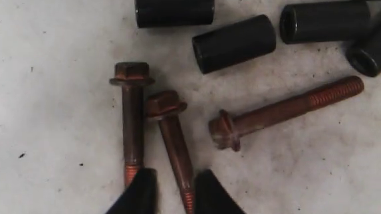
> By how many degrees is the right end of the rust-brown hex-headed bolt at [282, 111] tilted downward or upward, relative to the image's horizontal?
20 degrees up
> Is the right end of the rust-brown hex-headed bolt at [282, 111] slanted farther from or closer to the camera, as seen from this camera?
farther
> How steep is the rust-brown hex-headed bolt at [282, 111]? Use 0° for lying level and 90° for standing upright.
6 degrees
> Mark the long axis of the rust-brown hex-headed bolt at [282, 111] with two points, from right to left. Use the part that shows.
[362, 82] and [212, 137]
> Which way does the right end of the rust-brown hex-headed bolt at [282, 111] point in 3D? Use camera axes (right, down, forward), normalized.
x=0.93, y=-0.34, z=0.16
